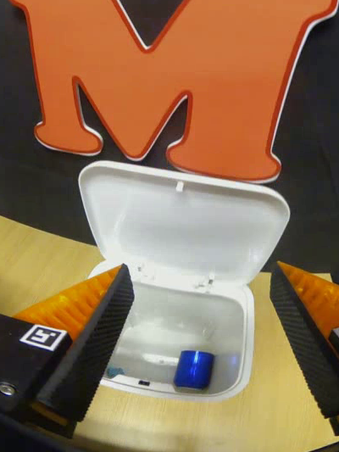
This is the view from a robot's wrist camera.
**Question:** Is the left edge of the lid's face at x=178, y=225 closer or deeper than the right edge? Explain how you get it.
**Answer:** Normal (right, down, forward): (-0.24, 0.79, -0.57)
Result: deeper

